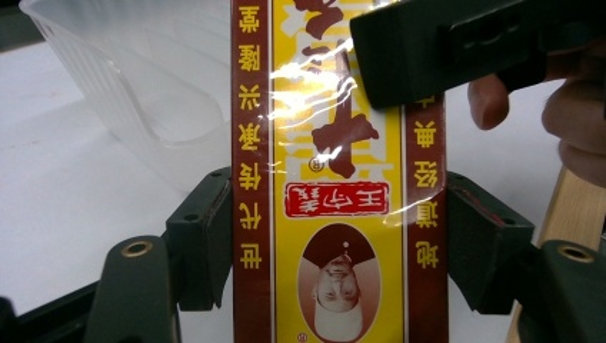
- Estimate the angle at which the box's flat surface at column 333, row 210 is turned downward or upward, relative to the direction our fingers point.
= Up by 17°
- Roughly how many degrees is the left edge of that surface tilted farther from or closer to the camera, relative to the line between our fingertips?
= Farther by 1°
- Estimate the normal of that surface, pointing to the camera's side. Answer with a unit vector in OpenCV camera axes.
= x=-0.02, y=0.02, z=-1.00
